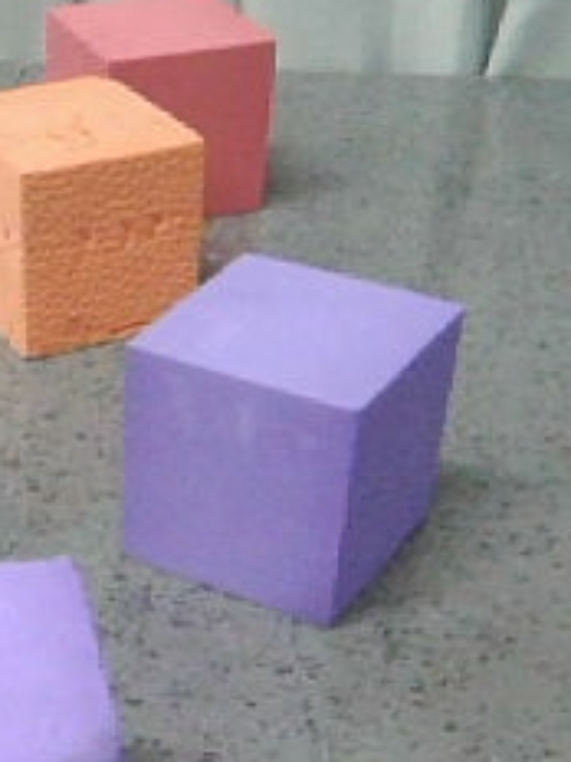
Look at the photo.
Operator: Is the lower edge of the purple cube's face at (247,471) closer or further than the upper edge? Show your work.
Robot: Normal (right, down, forward): (-0.45, 0.41, -0.79)
Result: further
